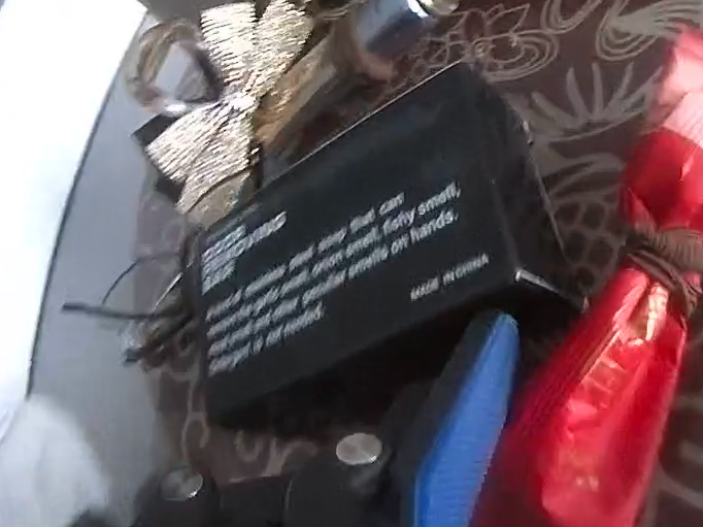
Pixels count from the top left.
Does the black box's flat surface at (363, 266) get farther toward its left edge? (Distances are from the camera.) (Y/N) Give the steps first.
Normal (right, down, forward): x=-0.65, y=-0.29, z=-0.70
Result: Y

